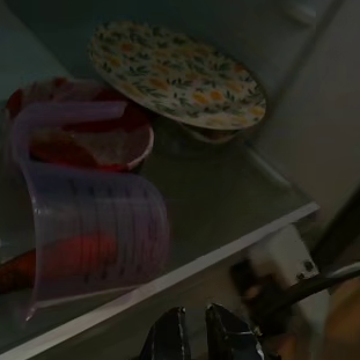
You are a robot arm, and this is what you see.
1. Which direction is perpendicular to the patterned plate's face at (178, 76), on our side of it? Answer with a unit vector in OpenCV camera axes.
x=0.33, y=-0.74, z=-0.59
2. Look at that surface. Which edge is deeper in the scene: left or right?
The right edge.
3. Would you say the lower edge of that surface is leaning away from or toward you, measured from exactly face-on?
Toward.
